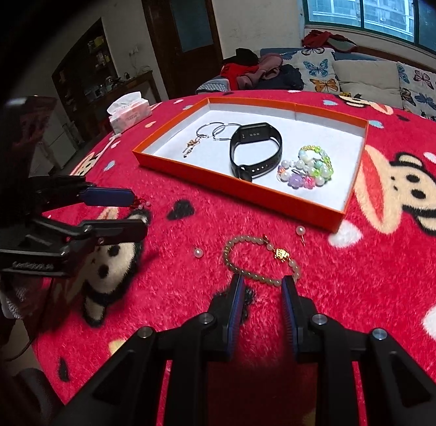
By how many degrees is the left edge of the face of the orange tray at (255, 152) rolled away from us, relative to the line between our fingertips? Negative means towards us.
6
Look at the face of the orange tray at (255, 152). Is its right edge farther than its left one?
No.
